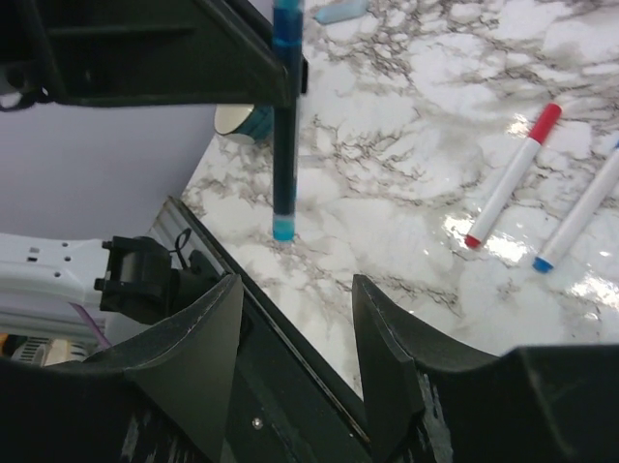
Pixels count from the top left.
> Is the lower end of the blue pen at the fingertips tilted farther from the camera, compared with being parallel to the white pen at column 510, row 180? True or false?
True.
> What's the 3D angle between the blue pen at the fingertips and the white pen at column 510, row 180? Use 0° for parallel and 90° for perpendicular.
38°.
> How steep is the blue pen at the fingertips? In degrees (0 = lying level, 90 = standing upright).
37°.
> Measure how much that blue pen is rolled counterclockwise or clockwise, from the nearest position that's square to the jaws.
6° CW.
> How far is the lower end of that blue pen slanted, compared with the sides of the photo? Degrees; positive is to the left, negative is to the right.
3
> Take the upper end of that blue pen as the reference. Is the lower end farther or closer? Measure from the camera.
Farther.
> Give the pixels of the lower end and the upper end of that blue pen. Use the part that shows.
column 281, row 240 and column 295, row 0
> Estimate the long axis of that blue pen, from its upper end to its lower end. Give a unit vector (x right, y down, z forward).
(-0.09, 0.80, 0.60)
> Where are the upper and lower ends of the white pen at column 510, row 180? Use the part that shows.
column 556, row 104 and column 469, row 246
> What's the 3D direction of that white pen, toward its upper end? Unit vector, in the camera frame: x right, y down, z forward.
(0.49, -0.86, -0.10)
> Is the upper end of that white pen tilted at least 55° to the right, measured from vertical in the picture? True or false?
False.
